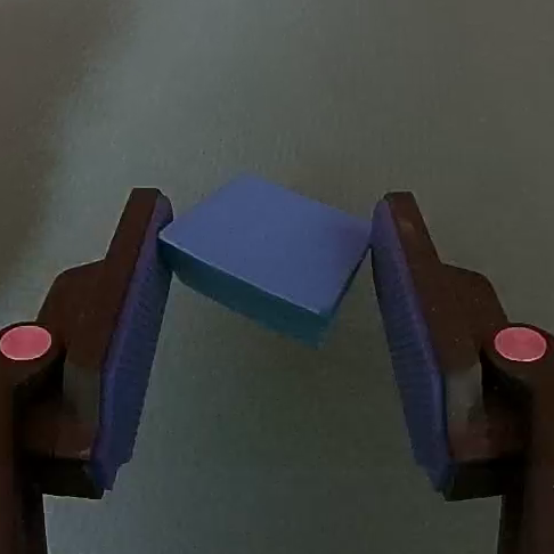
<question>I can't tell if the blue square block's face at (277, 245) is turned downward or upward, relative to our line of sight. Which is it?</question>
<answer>Upward</answer>
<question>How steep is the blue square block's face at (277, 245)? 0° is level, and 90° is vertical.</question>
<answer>32 degrees</answer>
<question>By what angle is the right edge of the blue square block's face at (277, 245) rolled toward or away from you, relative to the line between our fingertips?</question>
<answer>11 degrees away from me</answer>
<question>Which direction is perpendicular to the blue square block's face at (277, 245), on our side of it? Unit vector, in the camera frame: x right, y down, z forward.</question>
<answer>[0.21, -0.74, -0.64]</answer>
